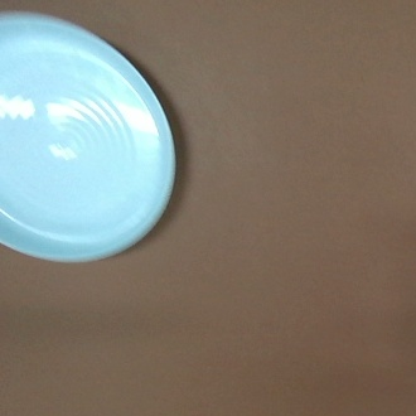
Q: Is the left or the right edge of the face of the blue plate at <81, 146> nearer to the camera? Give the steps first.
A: Normal (right, down, forward): x=-0.24, y=0.08, z=-0.97
Result: The right edge.
